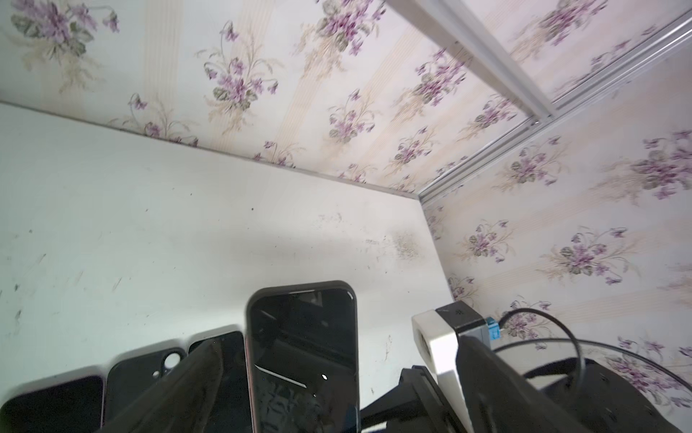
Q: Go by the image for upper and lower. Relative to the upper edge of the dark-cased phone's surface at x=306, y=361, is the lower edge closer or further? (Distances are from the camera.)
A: Further
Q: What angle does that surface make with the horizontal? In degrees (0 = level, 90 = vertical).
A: 42°
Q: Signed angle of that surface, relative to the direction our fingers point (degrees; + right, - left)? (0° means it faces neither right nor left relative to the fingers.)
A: 13
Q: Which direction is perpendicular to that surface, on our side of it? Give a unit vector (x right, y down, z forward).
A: x=0.24, y=0.15, z=-0.96
